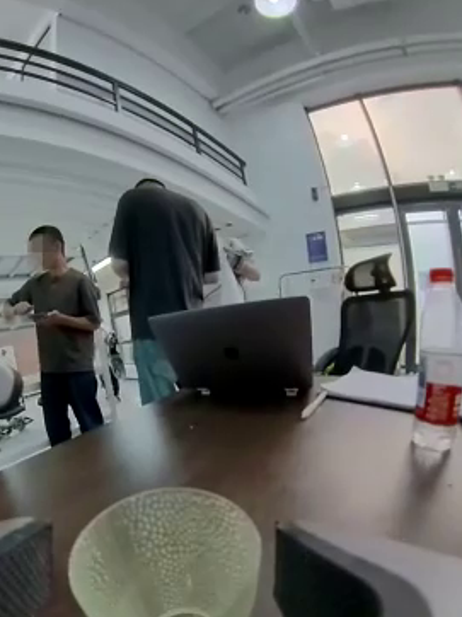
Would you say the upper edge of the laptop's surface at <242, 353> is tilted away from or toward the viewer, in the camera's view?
Toward the viewer
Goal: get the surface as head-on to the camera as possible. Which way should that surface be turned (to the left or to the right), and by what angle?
Turn it 11° to the right
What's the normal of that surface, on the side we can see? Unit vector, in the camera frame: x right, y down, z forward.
(-0.16, 0.55, -0.82)
